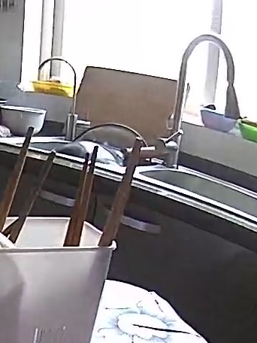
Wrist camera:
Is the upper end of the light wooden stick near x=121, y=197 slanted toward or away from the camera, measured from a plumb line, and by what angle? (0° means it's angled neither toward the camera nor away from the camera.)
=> 7° toward the camera
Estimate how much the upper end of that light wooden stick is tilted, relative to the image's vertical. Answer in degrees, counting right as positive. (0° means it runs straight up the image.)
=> 18
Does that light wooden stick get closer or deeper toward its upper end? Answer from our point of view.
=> closer
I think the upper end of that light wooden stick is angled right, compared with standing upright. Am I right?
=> yes
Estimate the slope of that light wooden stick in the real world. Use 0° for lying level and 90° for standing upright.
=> 79°
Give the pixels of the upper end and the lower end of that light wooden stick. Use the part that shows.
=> x=137, y=146 and x=104, y=248
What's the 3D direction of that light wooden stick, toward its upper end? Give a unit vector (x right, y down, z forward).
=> (0.31, -0.91, -0.27)
